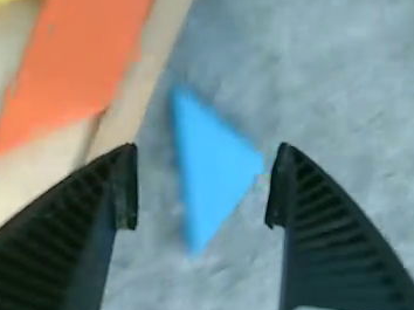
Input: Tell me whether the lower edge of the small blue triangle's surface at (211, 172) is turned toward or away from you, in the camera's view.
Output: away
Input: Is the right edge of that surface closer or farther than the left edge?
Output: farther
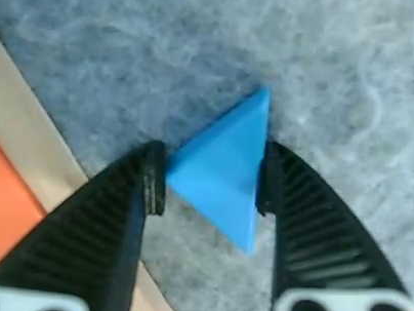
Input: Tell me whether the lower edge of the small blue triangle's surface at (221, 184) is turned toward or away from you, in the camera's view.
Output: away
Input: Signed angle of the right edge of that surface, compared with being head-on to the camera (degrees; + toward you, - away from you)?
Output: 1
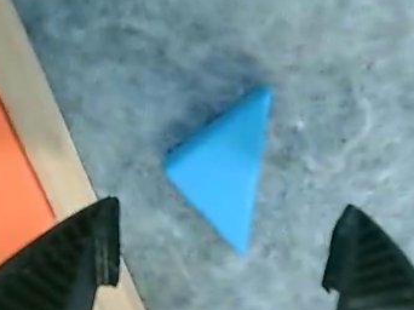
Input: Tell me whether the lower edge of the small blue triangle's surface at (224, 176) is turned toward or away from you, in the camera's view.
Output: away
